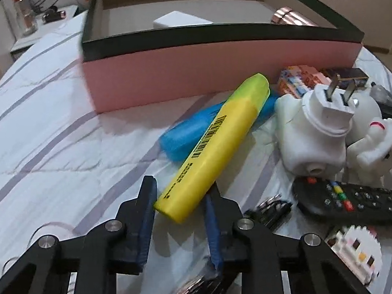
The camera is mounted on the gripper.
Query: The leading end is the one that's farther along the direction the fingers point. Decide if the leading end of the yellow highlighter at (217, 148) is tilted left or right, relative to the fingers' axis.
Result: Right
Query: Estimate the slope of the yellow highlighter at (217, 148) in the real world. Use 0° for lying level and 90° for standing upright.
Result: 7 degrees
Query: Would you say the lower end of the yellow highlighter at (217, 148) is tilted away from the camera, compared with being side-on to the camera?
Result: No
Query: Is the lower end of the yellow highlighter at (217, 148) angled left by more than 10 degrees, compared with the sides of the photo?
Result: Yes
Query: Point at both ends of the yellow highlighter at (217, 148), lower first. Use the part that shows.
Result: (168, 218) and (261, 74)
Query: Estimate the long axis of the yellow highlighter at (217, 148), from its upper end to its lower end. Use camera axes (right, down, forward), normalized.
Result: x=-0.53, y=0.75, z=-0.40
